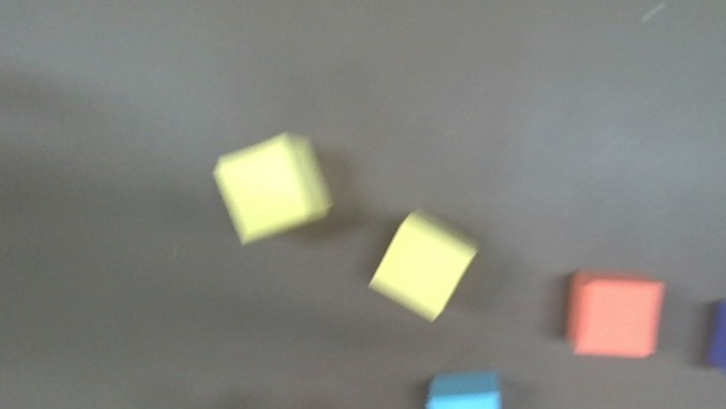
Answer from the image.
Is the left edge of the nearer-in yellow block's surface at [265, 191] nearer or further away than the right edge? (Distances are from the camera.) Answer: Further away.
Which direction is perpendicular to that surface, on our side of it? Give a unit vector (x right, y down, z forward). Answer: (-0.22, 0.13, -0.97)
